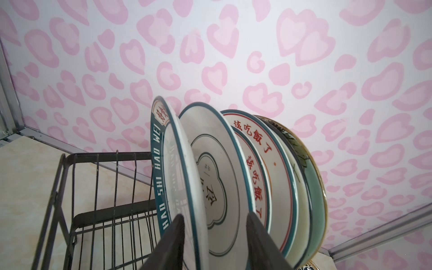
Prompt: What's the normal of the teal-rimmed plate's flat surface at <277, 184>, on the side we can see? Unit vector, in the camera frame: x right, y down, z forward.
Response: (-0.77, -0.08, -0.63)

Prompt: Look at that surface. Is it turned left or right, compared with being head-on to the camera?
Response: Left

